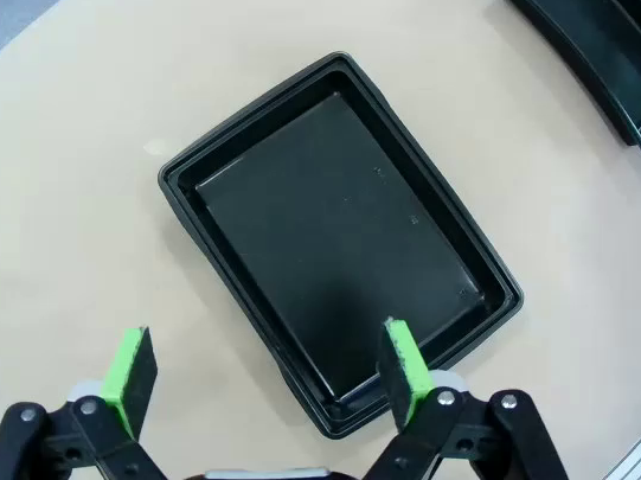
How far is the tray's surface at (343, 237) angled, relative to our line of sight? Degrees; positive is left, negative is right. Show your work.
Normal (right, down, forward): [0.00, -0.08, -1.00]
Result: -3
